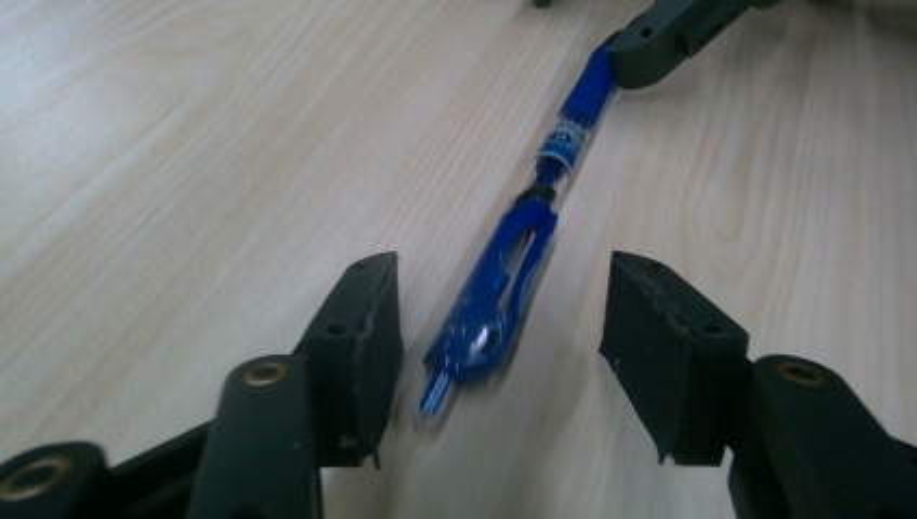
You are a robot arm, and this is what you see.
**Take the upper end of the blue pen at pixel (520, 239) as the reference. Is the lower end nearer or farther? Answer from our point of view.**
nearer

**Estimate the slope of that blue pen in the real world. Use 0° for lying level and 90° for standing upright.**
1°

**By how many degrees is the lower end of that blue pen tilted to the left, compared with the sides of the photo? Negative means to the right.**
25

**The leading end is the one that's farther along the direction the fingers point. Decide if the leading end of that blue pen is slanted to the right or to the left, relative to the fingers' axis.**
right

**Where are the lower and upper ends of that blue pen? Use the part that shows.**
(435, 420) and (612, 44)

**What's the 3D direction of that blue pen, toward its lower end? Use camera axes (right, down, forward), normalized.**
(-0.42, 0.76, -0.50)

